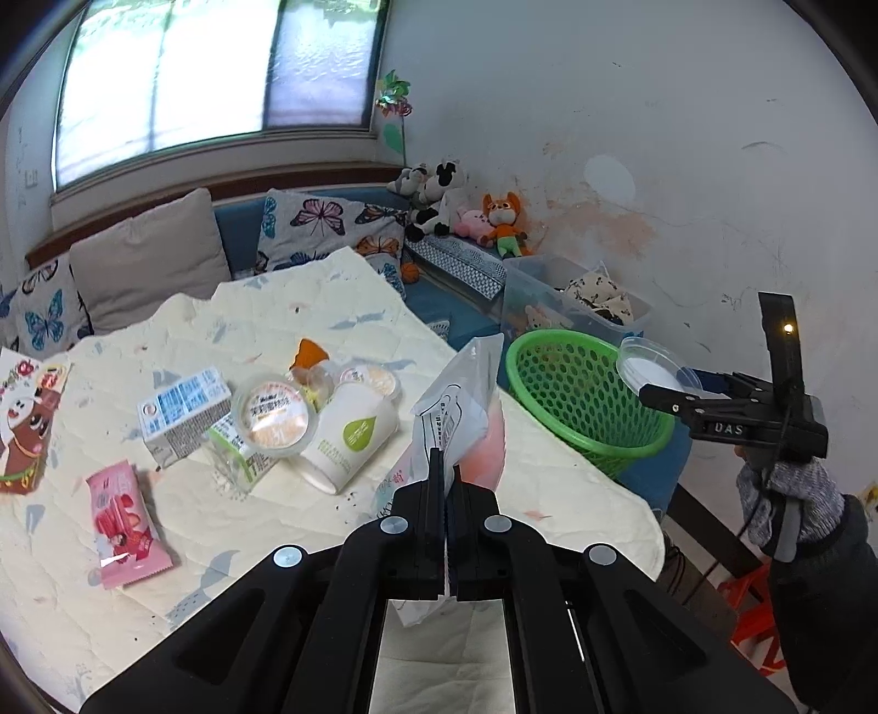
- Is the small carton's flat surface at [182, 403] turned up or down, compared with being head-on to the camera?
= Up.
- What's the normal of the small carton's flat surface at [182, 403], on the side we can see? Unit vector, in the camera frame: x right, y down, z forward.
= x=0.11, y=-0.80, z=-0.60
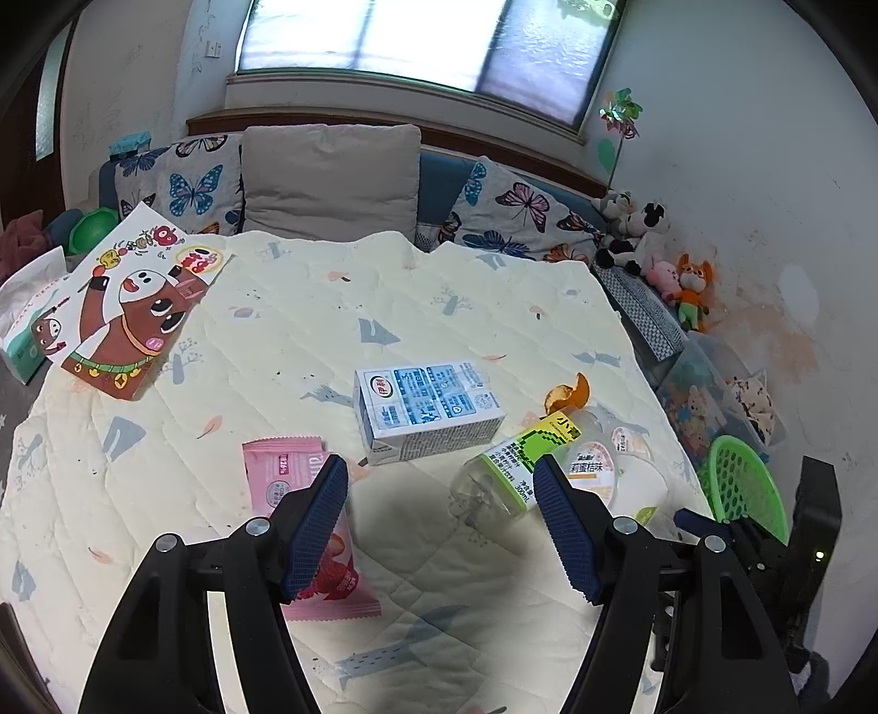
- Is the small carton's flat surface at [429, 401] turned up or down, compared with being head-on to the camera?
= Up.
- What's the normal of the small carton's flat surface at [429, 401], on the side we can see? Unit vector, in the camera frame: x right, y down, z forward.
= x=0.22, y=-0.71, z=-0.67
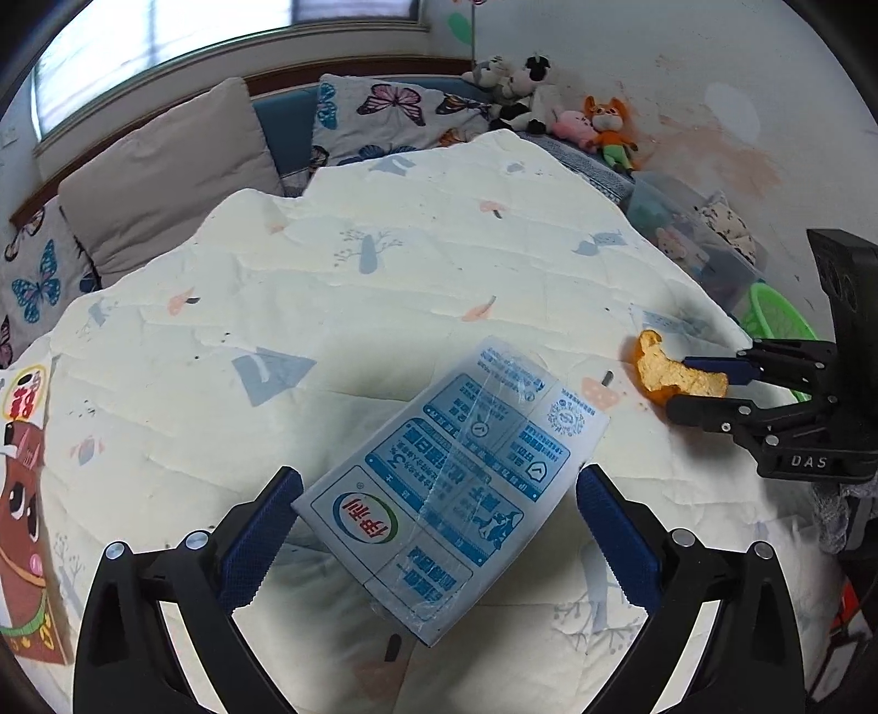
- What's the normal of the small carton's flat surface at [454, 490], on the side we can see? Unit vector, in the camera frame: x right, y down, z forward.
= x=0.06, y=-0.60, z=-0.80
